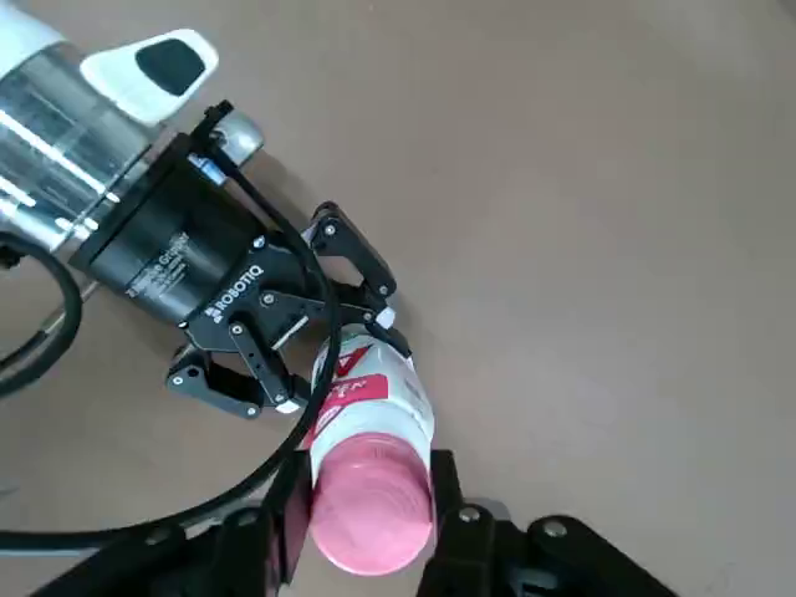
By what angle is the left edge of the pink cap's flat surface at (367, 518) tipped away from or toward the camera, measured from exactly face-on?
6 degrees away

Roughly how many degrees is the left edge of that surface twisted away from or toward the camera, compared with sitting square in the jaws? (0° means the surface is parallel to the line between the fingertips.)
2 degrees away

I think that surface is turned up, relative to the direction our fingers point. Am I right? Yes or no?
yes

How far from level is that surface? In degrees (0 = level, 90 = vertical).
15 degrees

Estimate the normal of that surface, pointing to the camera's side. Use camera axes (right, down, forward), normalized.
x=-0.04, y=-0.20, z=-0.98

